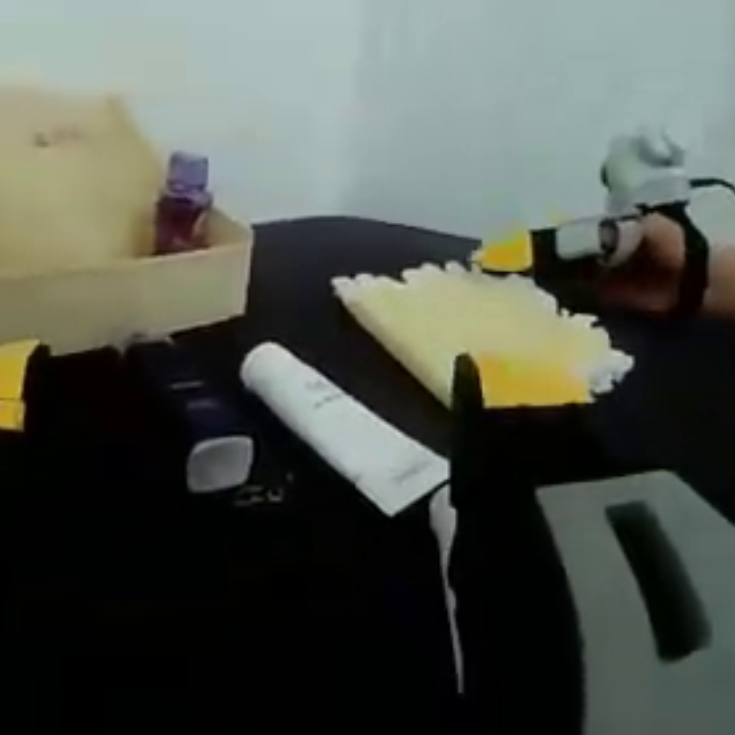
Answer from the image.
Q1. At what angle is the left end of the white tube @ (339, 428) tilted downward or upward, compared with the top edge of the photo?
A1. up by 39 deg

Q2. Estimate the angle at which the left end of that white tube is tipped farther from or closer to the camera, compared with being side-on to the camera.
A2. farther by 23 deg

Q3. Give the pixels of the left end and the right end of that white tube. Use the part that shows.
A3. (250, 352) and (430, 499)

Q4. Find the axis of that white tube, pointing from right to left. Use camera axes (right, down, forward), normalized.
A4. [-0.73, -0.55, 0.40]

